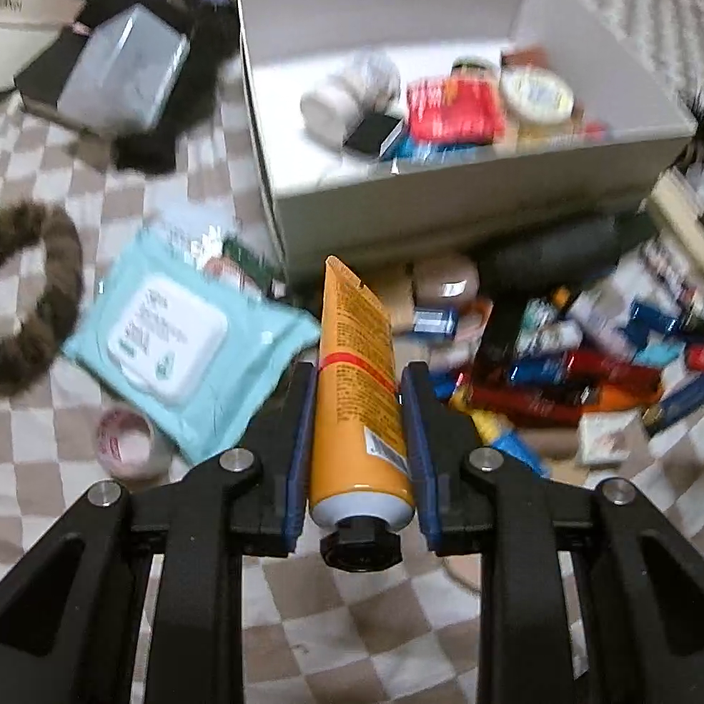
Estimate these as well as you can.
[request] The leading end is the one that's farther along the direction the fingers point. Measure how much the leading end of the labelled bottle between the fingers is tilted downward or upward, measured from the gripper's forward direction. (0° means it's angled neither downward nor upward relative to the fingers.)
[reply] 12 degrees upward
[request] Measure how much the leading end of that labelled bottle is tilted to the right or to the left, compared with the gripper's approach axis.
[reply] 2 degrees to the left
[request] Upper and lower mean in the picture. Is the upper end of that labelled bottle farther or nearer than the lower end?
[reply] Farther
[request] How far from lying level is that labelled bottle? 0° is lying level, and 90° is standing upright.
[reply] 35 degrees
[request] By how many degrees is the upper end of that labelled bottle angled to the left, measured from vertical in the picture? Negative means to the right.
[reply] 3
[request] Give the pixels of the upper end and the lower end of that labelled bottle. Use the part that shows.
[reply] (349, 256) and (367, 571)
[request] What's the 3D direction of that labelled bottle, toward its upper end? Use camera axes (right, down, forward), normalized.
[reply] (-0.03, -0.62, 0.78)
